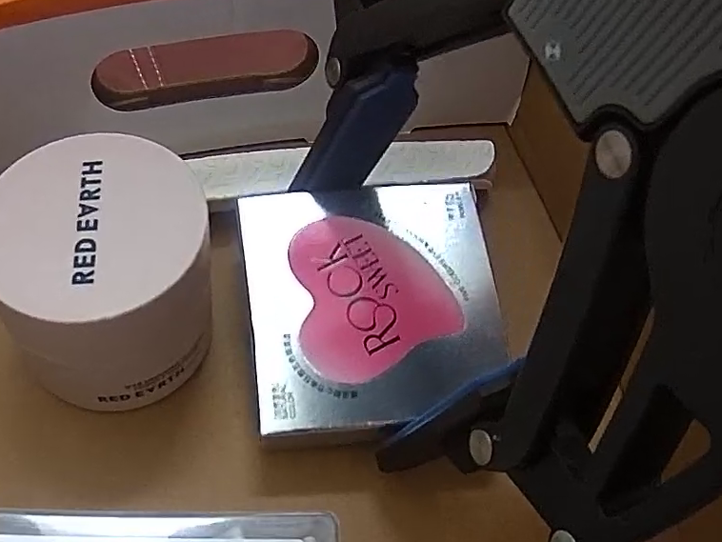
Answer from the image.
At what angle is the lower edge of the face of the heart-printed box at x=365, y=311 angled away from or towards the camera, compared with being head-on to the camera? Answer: Towards the camera by 23 degrees
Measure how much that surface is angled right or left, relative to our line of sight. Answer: Right by 8 degrees
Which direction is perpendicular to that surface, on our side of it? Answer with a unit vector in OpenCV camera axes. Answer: [0.13, -0.45, -0.89]
